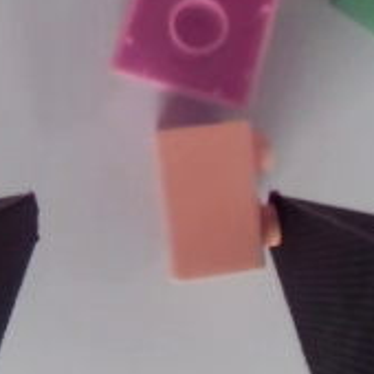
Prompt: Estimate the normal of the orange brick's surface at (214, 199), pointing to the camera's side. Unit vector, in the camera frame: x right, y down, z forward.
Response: (0.03, 0.13, -0.99)

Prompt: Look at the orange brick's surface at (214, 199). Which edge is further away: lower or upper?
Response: the lower edge

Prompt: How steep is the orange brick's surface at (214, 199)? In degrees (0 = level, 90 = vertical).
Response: 2°

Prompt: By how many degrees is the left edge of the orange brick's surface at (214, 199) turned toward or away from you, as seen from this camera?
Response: 5° toward me

